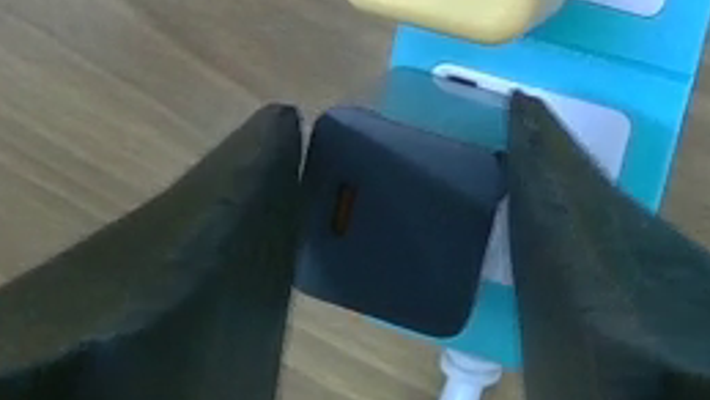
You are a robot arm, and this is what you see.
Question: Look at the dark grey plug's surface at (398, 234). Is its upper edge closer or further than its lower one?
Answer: closer

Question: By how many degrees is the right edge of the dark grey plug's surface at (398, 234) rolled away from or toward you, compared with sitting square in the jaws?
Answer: 14 degrees toward me

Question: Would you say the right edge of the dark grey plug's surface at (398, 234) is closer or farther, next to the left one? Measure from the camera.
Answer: closer

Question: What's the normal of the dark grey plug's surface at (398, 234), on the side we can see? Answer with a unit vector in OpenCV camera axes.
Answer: [-0.32, 0.25, -0.91]

